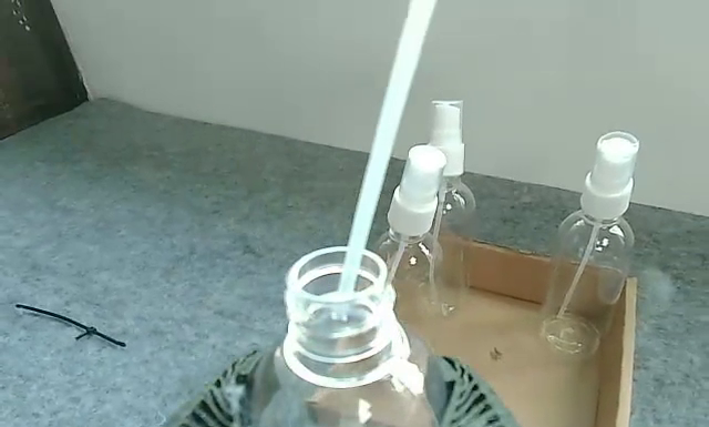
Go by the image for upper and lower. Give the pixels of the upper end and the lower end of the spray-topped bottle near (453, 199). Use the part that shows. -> (450, 99) and (456, 294)
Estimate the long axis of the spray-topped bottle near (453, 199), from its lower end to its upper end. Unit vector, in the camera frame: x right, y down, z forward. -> (-0.13, -0.90, -0.42)
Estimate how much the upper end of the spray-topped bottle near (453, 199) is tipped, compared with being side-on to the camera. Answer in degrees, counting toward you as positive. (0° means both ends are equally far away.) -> 25
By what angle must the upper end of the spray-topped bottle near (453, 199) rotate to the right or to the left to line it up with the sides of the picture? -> turn it to the right by 2 degrees
